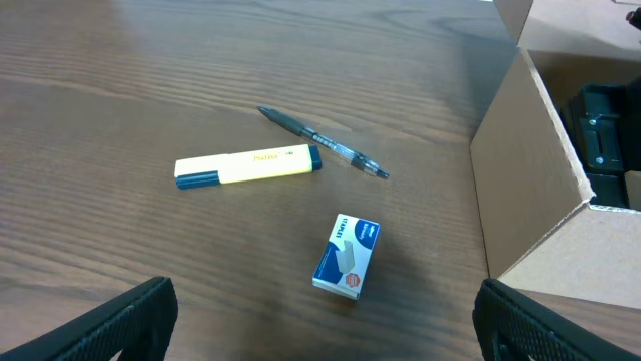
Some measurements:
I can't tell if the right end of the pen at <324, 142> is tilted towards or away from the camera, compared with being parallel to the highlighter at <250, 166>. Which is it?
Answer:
towards
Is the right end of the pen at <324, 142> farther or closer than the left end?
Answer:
closer
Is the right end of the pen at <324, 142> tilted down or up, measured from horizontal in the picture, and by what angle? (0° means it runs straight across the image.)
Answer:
28 degrees down
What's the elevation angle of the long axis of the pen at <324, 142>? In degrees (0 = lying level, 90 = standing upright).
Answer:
0 degrees
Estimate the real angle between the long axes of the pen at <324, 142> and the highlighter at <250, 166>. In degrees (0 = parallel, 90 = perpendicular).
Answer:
48 degrees
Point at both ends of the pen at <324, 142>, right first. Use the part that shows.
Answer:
<388, 176> and <258, 107>
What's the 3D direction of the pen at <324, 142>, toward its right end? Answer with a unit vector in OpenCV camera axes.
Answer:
[0.81, 0.47, -0.36]
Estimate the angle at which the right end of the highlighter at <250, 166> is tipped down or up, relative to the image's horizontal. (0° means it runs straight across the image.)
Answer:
8 degrees up
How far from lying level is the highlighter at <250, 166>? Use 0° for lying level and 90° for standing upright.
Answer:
1 degree
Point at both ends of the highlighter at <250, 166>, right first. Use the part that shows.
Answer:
<320, 157> and <174, 176>
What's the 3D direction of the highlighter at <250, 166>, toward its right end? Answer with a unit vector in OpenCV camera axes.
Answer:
[0.98, -0.14, 0.15]
